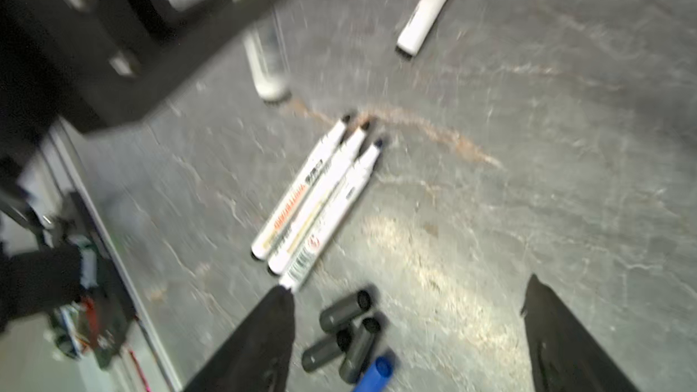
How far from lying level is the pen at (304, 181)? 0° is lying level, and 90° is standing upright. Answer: 2 degrees
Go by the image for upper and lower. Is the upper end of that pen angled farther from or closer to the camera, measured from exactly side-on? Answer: closer
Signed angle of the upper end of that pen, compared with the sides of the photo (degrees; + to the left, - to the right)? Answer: -33
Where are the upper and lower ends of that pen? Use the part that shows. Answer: (347, 113) and (254, 258)
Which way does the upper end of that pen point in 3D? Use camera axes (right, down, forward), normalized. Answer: (0.52, -0.72, -0.46)
